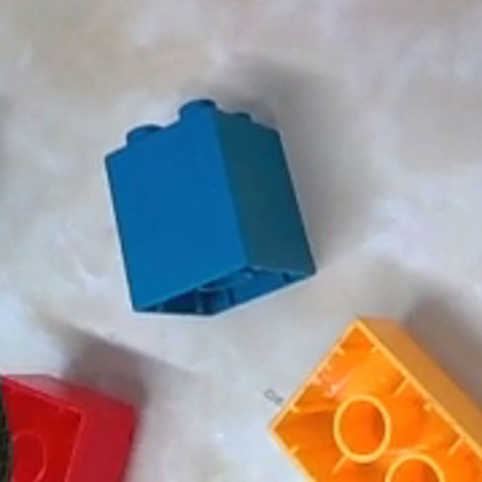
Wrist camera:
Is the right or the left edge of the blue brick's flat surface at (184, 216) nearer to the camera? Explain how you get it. Normal (right, down, forward): x=-0.53, y=-0.09, z=-0.84
Result: Right.
